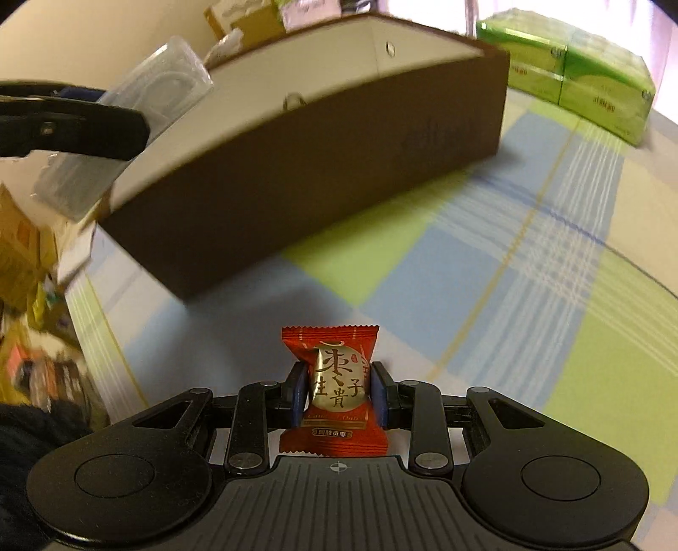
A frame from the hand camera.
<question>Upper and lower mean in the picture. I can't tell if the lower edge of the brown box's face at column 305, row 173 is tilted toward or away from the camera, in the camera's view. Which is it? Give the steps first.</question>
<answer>Normal (right, down, forward): (0.42, 0.73, -0.54)
Result: away</answer>
